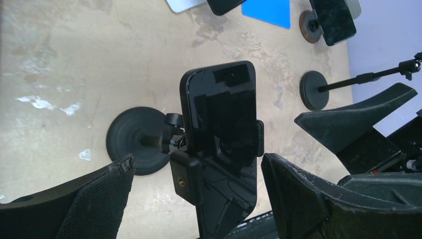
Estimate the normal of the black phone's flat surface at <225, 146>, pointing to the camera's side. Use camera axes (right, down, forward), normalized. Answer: [0.67, 0.19, -0.72]
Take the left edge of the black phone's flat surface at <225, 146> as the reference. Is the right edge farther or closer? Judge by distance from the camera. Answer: farther
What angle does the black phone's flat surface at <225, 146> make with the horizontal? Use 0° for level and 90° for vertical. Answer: 20 degrees
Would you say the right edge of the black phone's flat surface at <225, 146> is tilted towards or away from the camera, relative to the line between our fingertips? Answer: away from the camera
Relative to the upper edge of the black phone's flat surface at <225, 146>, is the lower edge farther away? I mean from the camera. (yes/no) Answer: yes
